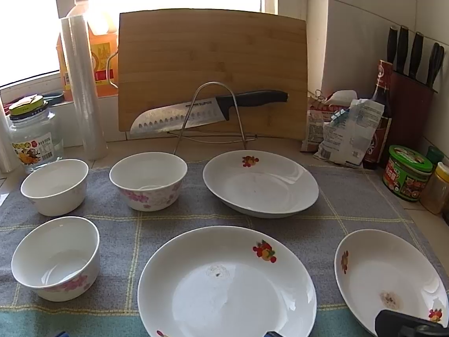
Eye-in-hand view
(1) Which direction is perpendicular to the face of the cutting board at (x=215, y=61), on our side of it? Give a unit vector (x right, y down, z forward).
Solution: (0.06, 0.15, -0.99)
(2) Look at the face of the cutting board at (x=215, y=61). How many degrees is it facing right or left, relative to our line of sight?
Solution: 2 degrees right.
